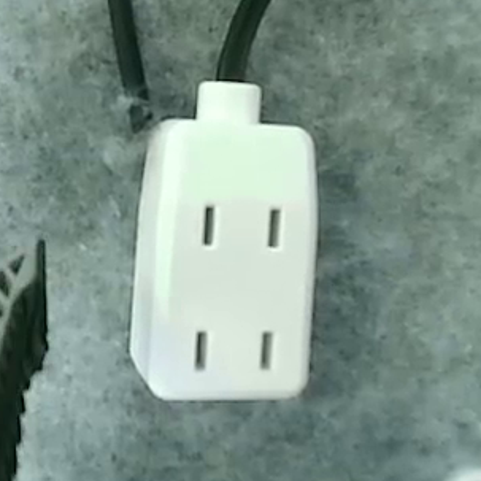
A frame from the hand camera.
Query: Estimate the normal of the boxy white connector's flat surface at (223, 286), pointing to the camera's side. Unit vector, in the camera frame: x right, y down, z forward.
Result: (0.24, 0.17, -0.96)
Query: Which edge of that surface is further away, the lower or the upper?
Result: Lower.
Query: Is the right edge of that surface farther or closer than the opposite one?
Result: Farther.
